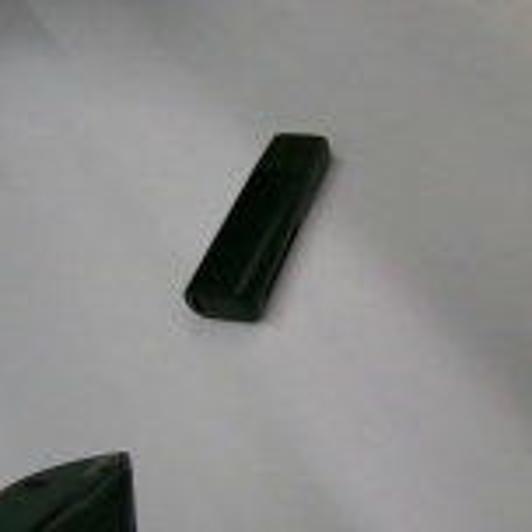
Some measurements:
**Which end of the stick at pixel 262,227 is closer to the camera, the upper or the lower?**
the lower end

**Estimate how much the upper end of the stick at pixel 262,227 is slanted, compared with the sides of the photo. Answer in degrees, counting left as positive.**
-28

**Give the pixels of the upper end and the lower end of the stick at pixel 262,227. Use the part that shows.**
313,131 and 212,321

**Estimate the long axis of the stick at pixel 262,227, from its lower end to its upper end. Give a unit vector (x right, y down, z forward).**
(0.36, -0.70, 0.61)

